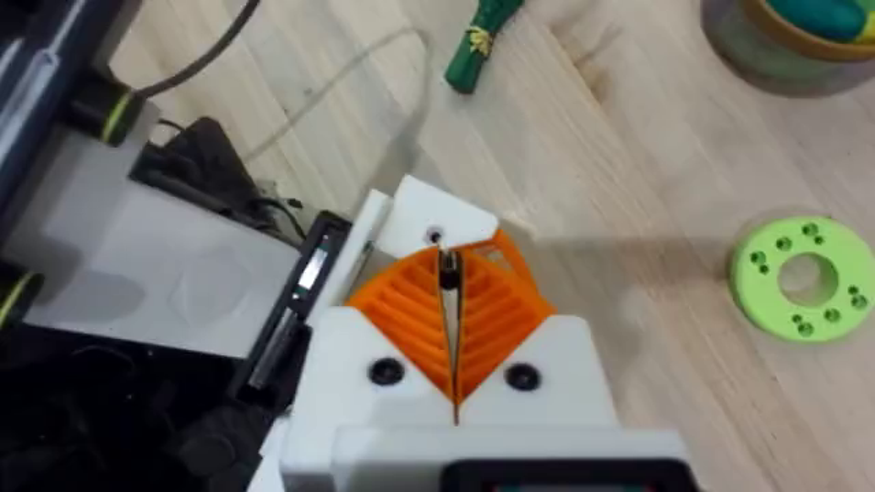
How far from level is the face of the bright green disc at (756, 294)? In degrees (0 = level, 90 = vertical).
1 degree
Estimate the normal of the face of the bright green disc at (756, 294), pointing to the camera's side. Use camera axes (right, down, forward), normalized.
[-0.22, 0.00, -0.97]
